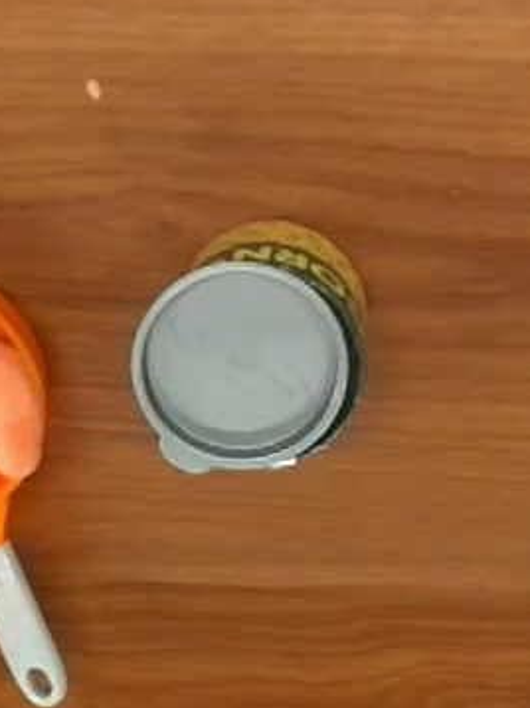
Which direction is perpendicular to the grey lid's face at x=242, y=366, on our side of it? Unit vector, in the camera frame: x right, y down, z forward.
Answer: x=-0.06, y=0.34, z=-0.94
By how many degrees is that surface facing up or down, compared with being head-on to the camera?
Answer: 20 degrees down
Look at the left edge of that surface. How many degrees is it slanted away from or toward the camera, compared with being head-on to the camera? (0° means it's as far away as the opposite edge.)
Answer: 4 degrees away
